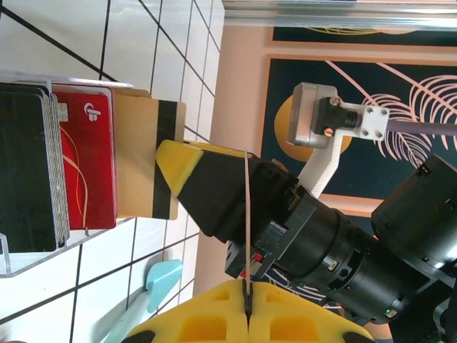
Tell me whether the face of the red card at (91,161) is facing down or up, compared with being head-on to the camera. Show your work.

Normal (right, down, forward): [0.22, 0.22, -0.95]
Result: down

